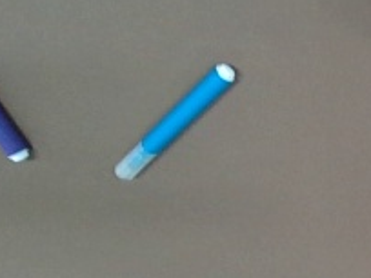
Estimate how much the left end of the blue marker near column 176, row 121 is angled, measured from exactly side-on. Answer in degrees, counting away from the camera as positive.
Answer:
31
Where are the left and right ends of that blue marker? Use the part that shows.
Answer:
column 119, row 177 and column 232, row 68
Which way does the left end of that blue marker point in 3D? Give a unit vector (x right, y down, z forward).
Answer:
[-0.60, 0.61, 0.52]
